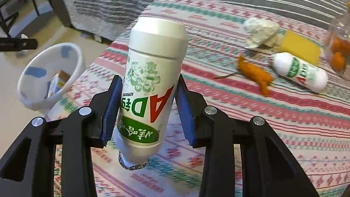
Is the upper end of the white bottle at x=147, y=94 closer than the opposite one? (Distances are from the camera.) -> Yes
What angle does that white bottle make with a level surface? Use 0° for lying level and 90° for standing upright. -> 43°
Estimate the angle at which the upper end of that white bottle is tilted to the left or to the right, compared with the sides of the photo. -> To the right by 11°
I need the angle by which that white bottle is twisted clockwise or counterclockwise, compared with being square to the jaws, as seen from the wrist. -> Clockwise by 10°
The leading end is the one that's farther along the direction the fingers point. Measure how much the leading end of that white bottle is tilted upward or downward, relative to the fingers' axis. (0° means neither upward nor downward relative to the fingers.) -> Upward by 72°
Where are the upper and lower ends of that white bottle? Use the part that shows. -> x=161, y=18 and x=132, y=169
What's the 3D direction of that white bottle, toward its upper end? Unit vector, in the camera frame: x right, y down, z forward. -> x=0.19, y=-0.95, z=-0.26
